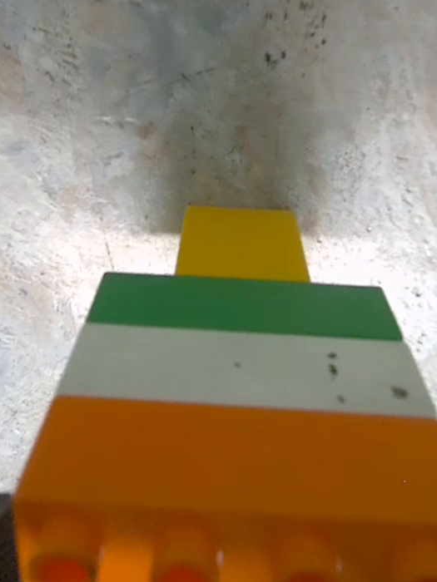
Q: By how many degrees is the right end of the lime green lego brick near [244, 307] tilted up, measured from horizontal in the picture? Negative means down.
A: -2
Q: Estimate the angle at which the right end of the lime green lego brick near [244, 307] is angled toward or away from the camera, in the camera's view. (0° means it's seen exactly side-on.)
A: away by 4 degrees
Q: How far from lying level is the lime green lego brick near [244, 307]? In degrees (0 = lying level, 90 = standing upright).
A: 1 degree
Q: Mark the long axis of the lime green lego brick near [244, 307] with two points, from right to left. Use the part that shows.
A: [401, 314] and [89, 300]
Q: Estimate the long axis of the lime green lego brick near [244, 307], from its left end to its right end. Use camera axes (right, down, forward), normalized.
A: (1.00, 0.04, 0.01)
